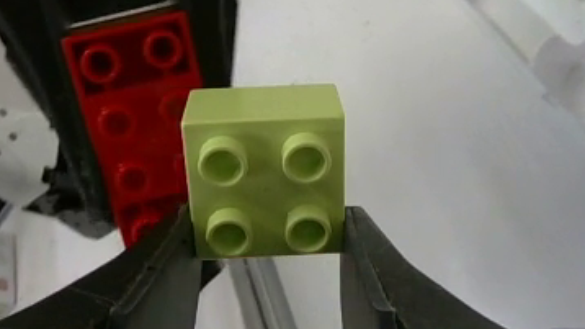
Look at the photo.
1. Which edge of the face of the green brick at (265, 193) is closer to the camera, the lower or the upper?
The upper edge.
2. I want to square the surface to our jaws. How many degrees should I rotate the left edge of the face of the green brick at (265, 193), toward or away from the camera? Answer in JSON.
{"turn": "away", "degrees": 1}
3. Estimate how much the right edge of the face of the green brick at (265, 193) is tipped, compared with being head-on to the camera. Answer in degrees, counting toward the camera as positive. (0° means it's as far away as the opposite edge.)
2
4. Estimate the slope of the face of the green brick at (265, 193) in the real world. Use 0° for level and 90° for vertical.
63 degrees.
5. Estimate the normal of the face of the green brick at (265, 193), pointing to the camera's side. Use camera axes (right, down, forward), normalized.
(0.00, 0.41, -0.91)
